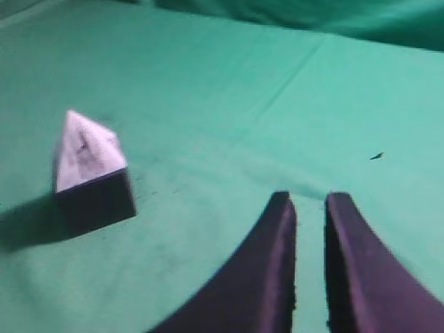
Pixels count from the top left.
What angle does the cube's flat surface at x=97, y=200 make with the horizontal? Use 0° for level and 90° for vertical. 88°.
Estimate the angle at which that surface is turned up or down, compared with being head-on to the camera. 41° down.
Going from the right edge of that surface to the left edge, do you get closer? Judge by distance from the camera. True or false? True.
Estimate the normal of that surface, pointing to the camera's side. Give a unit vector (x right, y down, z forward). x=0.32, y=0.61, z=-0.73
